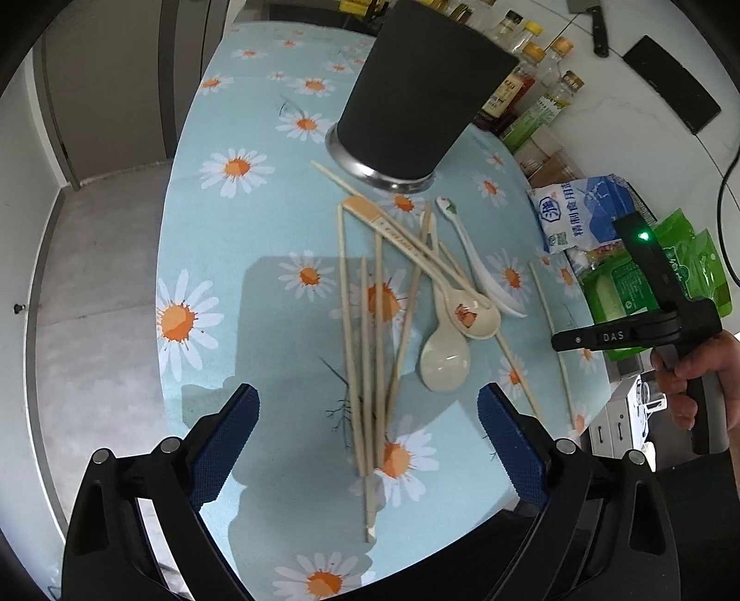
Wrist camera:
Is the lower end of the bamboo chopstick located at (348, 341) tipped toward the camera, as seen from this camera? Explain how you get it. Ends: lower (361, 476); upper (339, 205)
Axis, upper to lower (right, down, forward): [0.10, 0.92, -0.38]
Result: Yep
